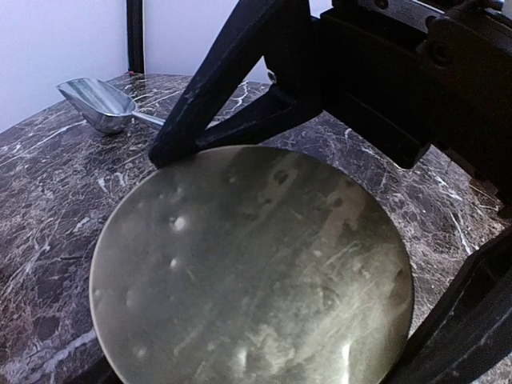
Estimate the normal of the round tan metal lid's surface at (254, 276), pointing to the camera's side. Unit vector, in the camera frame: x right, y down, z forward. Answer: [0.02, -0.63, -0.78]
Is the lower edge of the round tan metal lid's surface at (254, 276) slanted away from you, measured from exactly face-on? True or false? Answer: False
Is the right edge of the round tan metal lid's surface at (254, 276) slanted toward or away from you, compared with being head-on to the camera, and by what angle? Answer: 1 degree away
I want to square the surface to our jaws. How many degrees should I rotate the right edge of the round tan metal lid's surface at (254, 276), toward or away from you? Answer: Turn it 2 degrees toward me
